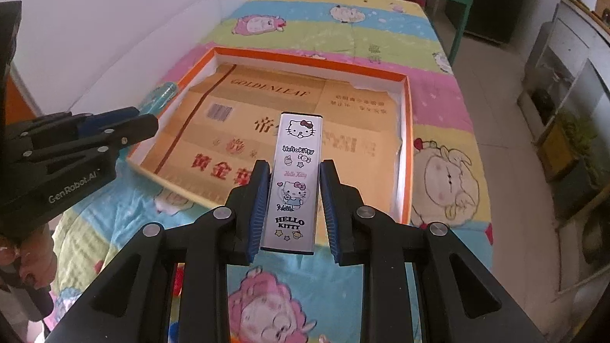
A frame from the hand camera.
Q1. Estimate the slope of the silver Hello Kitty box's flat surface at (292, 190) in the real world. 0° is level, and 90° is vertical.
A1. 10 degrees.

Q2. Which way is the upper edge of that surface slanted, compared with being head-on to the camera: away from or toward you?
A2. Away from me.

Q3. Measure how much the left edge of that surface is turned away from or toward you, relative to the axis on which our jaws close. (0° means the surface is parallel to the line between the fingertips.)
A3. 0 degrees.

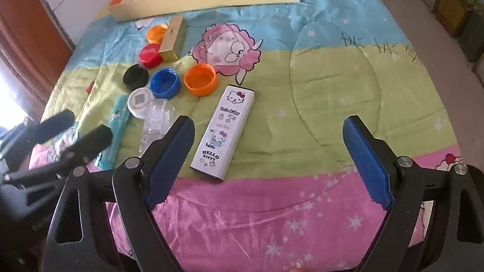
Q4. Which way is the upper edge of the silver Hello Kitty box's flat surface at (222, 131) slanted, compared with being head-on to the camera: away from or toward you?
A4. Away from me.

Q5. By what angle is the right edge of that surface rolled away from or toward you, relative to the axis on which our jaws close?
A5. Toward me by 3 degrees.

